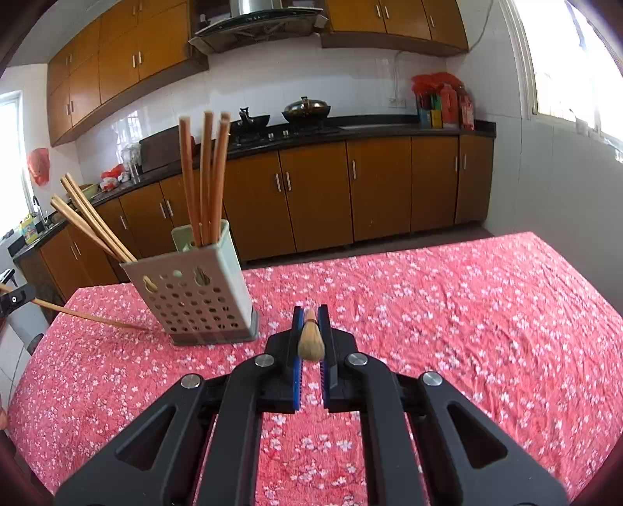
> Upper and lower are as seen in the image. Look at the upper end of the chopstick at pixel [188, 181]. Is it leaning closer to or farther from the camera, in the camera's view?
closer
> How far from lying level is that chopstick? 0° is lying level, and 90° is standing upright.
65°
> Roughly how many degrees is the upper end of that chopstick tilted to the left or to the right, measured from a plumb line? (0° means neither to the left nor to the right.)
7° right
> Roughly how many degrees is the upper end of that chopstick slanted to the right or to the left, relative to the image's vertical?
7° left
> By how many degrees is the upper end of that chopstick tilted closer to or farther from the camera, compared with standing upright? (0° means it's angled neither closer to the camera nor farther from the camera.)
24° closer
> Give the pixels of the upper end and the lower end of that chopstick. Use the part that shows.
[183, 116] and [199, 247]
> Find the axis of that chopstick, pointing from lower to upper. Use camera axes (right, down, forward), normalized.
x=0.20, y=-0.66, z=-0.73
